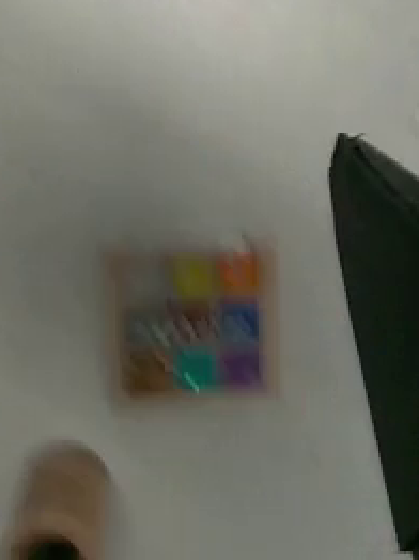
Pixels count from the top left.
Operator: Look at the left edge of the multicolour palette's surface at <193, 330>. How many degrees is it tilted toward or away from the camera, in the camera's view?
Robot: Toward the camera by 3°.
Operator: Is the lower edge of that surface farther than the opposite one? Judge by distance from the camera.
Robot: Yes.
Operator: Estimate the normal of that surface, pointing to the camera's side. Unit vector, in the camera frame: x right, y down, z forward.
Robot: (0.06, 0.30, -0.95)
